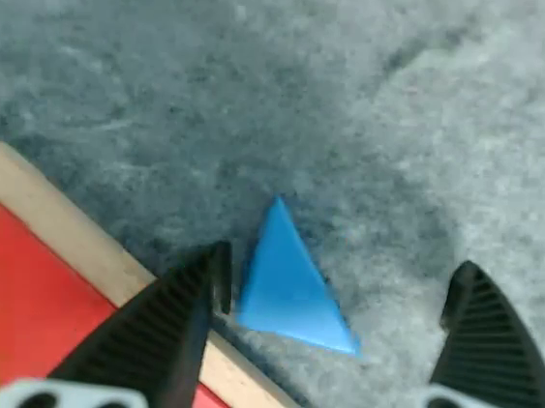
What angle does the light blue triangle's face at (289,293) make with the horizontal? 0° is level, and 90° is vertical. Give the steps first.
Normal (right, down, forward): [0.07, 0.06, -1.00]
Up: [0.10, 0.11, -0.99]
Result: 3 degrees.
